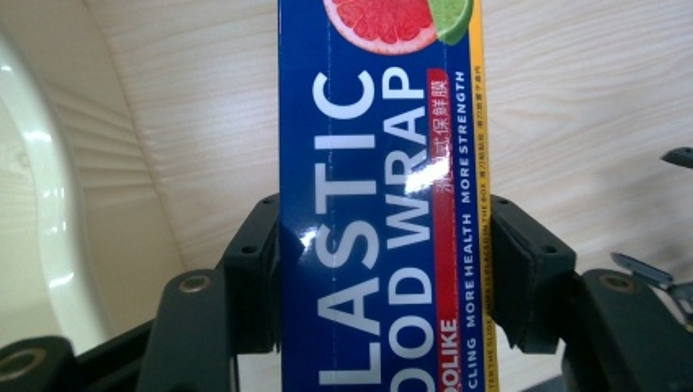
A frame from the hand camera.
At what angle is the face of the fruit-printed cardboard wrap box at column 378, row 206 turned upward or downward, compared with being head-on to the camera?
upward by 3 degrees

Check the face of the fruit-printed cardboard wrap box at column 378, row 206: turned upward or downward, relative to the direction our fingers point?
upward

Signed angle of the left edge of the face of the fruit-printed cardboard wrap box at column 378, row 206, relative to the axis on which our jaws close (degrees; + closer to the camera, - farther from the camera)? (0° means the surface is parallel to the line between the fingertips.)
3

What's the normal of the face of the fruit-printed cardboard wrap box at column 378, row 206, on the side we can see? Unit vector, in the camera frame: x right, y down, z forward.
(0.05, -0.08, -1.00)

